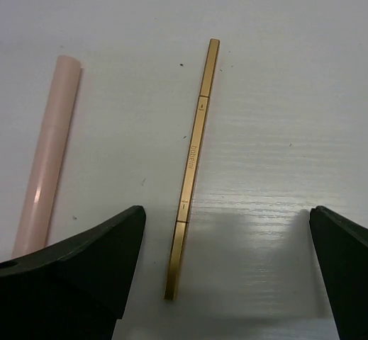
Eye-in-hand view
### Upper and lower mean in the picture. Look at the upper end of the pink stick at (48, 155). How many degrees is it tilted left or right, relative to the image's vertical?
Right by 12 degrees.

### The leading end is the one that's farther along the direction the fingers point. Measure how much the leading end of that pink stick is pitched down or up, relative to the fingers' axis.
Up by 29 degrees.

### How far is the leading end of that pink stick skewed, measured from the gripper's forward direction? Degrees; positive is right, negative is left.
5

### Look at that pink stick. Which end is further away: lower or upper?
Upper.

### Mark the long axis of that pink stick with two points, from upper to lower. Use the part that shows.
(69, 56) and (27, 257)

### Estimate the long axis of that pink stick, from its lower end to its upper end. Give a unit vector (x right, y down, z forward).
x=0.10, y=-0.97, z=0.20

